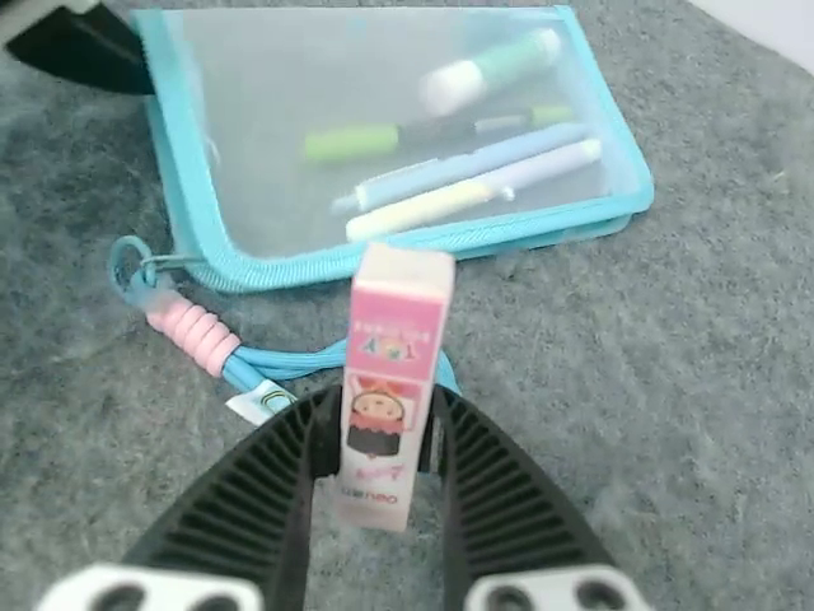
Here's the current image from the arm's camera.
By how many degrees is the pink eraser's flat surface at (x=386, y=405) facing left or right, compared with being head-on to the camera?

9 degrees left

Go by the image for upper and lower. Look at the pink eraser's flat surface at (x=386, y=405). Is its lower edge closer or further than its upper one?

Further

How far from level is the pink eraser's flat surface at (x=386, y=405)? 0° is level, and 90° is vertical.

60 degrees

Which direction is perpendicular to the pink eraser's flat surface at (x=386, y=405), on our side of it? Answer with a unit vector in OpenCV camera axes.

x=-0.10, y=0.51, z=-0.86

